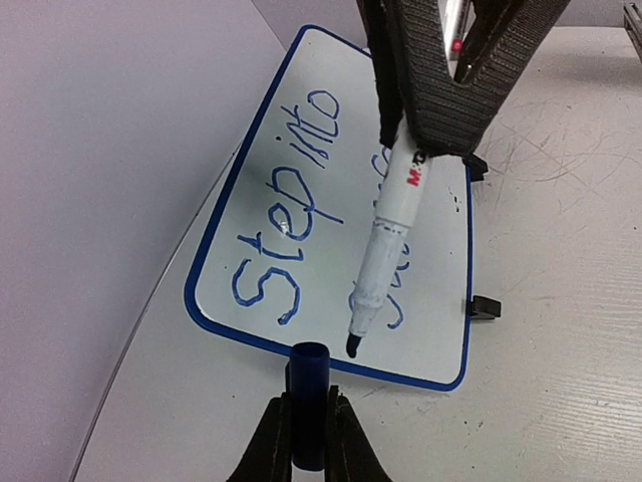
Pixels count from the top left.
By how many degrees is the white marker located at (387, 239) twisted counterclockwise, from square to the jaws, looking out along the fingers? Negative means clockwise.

-15

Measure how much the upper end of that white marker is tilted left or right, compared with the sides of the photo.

Right by 16 deg

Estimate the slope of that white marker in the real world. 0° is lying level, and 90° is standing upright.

30 deg

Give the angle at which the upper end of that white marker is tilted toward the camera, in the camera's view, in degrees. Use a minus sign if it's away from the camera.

9

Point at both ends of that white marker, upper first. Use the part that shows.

(419, 120) and (349, 356)

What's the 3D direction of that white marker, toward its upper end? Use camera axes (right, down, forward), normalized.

x=0.25, y=-0.95, z=-0.20

